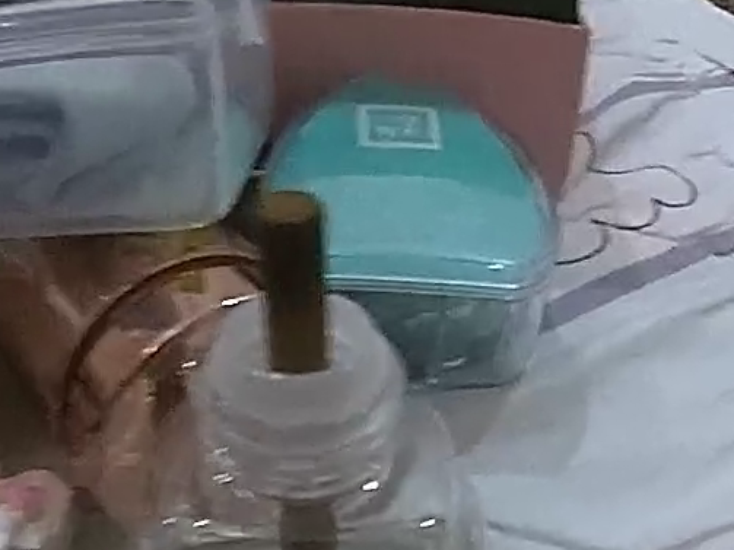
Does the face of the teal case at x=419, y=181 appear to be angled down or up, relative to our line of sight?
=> Up
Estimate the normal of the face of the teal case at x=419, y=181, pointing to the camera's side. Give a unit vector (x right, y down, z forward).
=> [0.06, -0.76, -0.64]
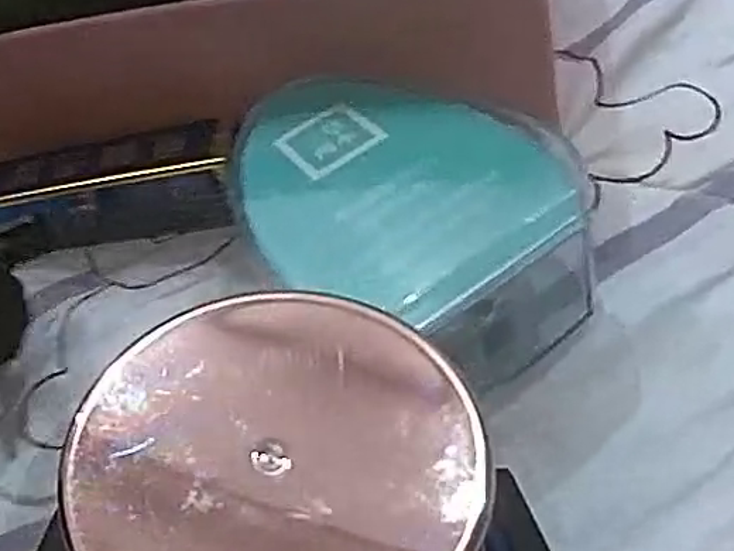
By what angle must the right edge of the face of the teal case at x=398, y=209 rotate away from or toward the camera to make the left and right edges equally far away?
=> Turn it 12° away from the camera
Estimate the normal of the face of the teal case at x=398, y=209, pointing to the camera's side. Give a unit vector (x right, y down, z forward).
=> [-0.18, -0.63, -0.76]
